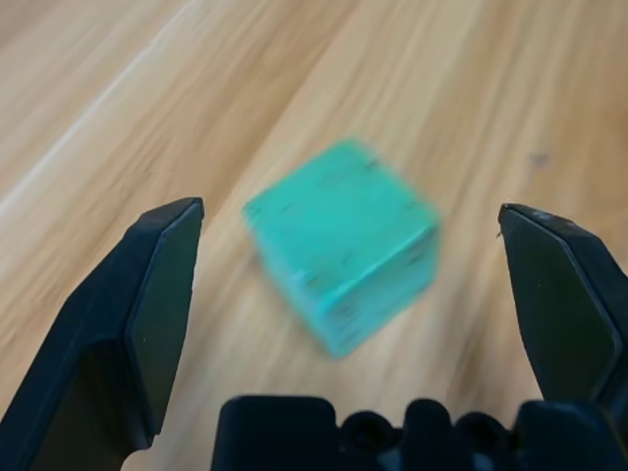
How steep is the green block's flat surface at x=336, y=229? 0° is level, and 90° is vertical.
2°

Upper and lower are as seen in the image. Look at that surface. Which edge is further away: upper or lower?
The upper edge

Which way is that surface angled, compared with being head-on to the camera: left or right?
Left

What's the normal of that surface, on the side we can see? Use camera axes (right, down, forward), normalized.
[-0.18, -0.52, -0.84]

